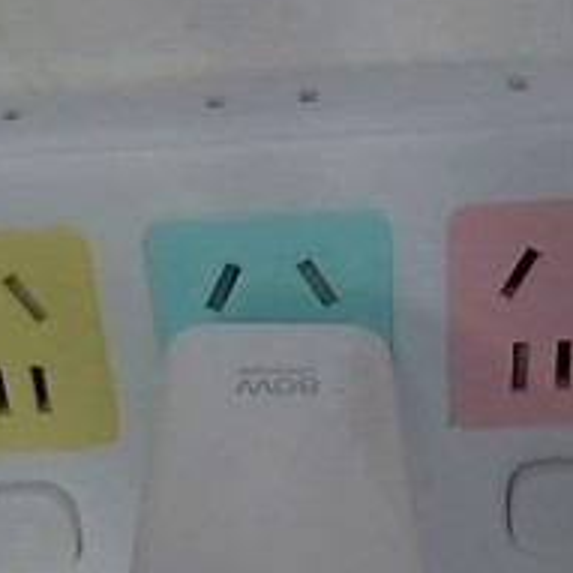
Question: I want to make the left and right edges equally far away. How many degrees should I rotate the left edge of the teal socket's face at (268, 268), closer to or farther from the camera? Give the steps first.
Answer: Normal (right, down, forward): (-0.04, 0.36, -0.93)
Result: turn it closer to the camera by 4°

